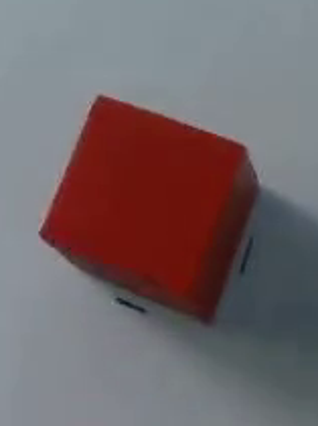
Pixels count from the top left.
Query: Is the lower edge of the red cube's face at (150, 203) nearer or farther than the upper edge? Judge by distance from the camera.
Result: Nearer.
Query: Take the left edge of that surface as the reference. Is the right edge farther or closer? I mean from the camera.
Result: Closer.
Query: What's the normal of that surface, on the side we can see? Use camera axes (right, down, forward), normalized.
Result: x=-0.17, y=-0.25, z=-0.95
